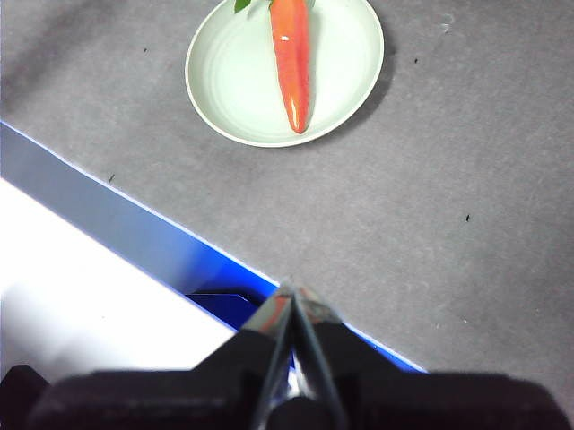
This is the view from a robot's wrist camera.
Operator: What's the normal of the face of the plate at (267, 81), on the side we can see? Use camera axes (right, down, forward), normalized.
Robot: (-0.20, -0.28, -0.94)
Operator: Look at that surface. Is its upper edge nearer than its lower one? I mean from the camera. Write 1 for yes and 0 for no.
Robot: 0
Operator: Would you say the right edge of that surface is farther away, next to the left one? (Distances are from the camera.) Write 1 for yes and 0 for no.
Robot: 0
